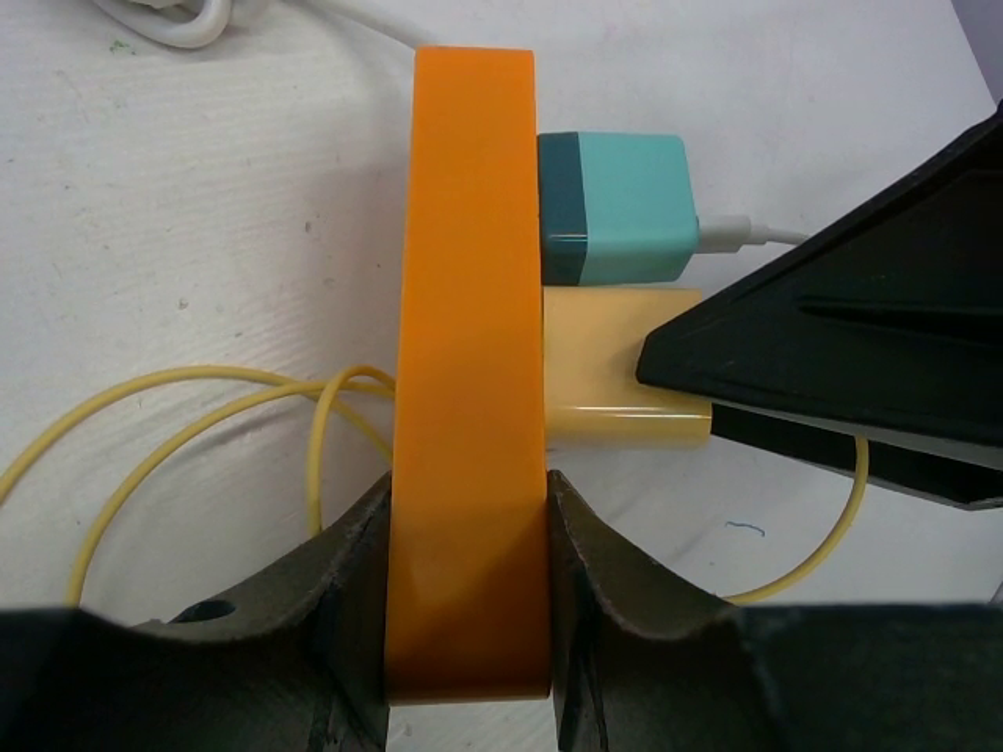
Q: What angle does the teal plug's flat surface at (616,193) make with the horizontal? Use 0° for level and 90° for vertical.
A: 24 degrees.
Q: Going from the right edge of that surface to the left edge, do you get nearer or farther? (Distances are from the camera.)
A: Nearer.
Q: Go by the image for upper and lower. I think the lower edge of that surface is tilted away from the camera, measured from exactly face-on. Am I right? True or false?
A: False.
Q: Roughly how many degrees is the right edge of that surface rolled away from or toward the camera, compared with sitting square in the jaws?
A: 4 degrees away.
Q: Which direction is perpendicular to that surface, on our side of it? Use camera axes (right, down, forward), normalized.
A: (0.08, -0.33, -0.94)
